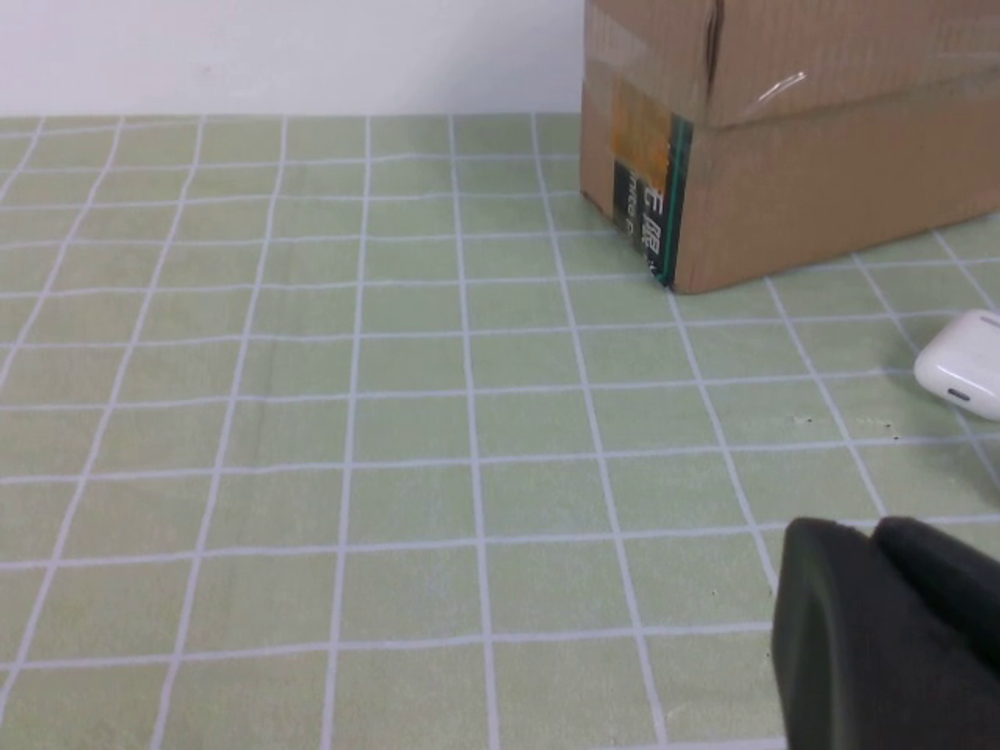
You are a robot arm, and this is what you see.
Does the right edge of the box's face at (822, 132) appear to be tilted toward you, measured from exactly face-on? no
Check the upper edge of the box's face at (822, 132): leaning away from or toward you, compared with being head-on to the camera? toward
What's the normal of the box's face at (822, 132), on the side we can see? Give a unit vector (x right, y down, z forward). x=0.38, y=0.62, z=-0.69
